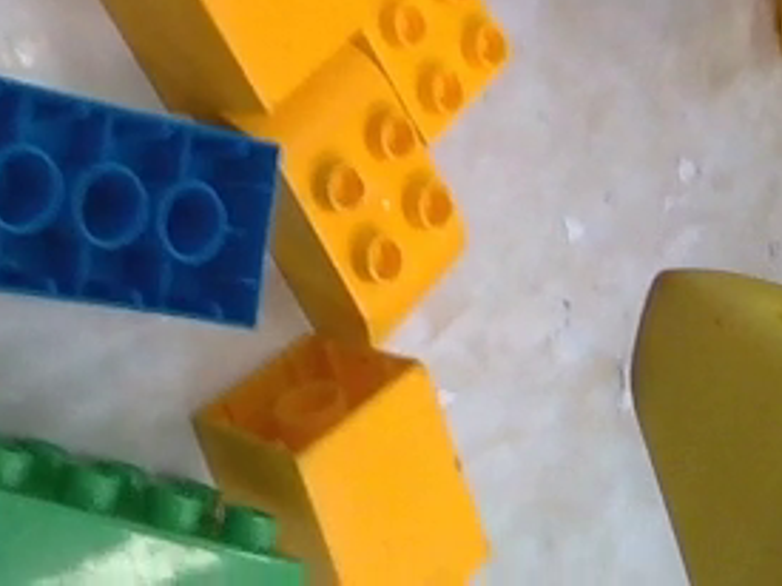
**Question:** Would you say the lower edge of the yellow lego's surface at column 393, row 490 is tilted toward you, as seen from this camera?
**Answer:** No.

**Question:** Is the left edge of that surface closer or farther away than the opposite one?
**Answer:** Closer.

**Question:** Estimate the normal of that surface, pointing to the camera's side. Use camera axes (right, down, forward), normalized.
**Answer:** [0.67, 0.08, -0.74]

